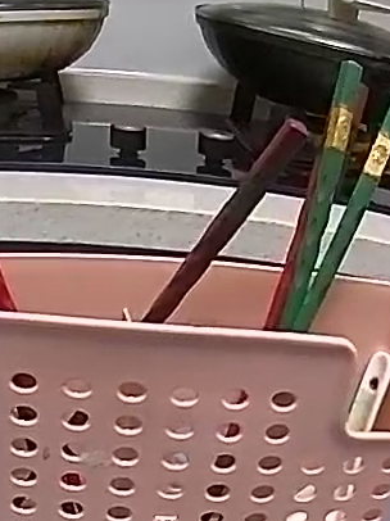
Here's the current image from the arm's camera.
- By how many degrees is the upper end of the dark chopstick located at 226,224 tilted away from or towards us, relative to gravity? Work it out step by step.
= Ends: upper 302,123; lower 148,326
Axis, lower to upper (right, down, forward): [0.55, -0.74, -0.39]
Up: [0.12, -0.93, -0.35]
Result: 4° towards
